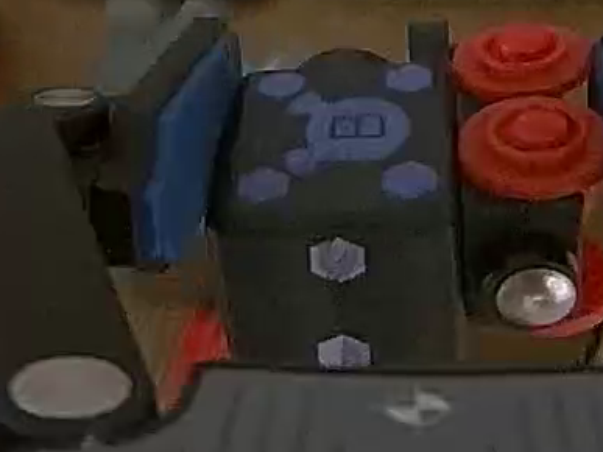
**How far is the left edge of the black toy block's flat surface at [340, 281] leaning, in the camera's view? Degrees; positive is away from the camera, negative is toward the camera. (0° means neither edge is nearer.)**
5

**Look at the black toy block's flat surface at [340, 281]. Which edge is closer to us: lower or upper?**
the upper edge

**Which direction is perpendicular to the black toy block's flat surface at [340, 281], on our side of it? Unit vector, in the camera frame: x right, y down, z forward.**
(-0.10, 0.52, -0.85)

